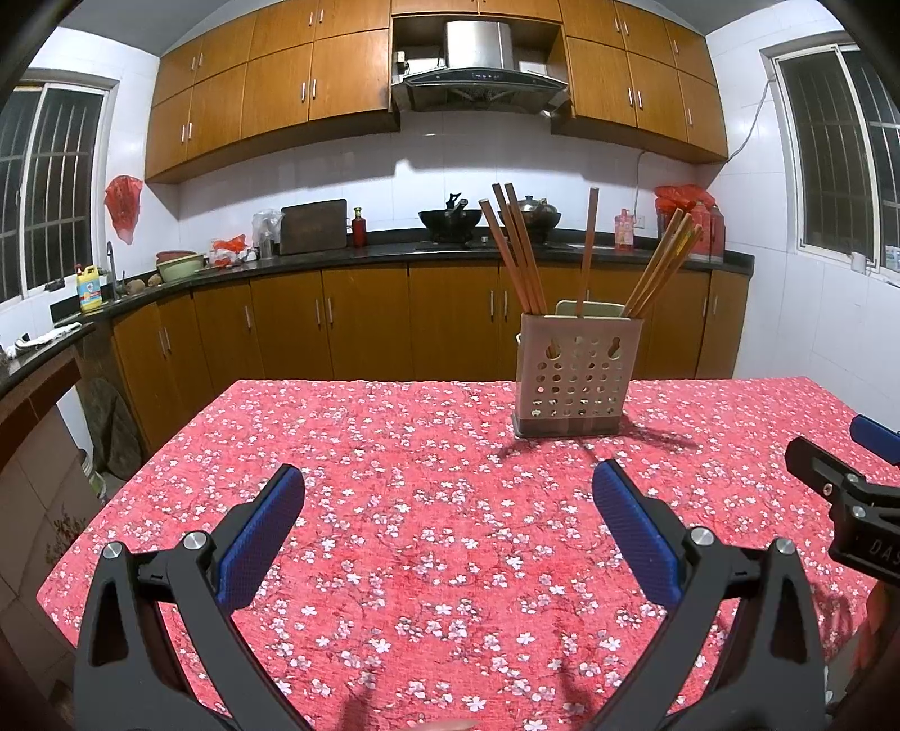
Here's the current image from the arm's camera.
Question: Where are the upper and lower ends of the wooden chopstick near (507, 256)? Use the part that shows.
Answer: (482, 199) and (529, 313)

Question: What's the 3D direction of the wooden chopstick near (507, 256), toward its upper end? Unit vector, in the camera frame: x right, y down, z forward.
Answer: [-0.42, -0.71, -0.56]

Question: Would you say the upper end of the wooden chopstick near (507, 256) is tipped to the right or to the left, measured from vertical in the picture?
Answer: left

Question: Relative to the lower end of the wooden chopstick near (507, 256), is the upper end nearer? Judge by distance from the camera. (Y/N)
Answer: Y

